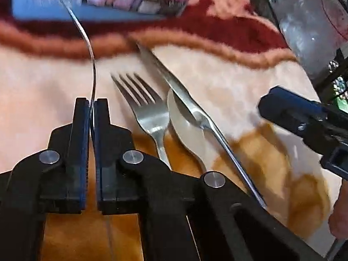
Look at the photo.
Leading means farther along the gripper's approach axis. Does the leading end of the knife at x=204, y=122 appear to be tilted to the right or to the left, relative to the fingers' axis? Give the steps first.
Ends: upper x=134, y=38; lower x=268, y=206
Axis, lower to upper (right, down, forward): (-0.62, -0.78, -0.04)
Fingers: (-0.28, -0.58, 0.76)
Result: Left
